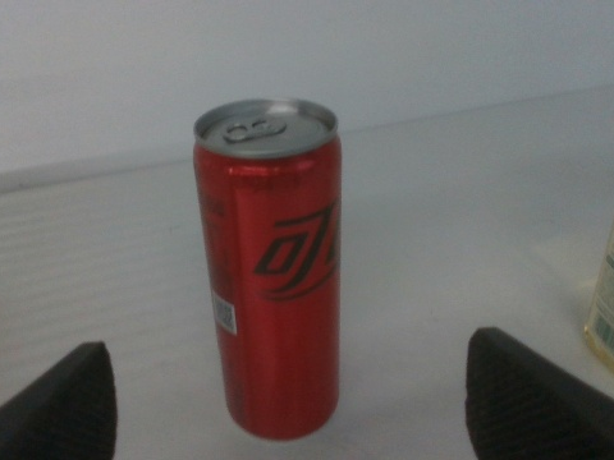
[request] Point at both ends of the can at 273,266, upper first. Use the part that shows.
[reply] 261,98 and 285,440
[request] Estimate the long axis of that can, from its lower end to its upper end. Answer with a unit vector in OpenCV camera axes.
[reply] [-0.02, -0.84, -0.55]
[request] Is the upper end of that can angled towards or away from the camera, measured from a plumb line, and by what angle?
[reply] Towards by 2 deg.
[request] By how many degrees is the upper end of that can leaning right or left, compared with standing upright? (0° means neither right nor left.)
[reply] 0 deg.
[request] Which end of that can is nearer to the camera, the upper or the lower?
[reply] Upper.
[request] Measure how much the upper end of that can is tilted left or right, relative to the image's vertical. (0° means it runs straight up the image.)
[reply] Left by 4 deg.
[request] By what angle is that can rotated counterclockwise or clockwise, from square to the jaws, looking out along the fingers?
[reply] Counterclockwise by 1 deg.
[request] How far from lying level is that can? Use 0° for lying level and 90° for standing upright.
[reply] 88 deg.
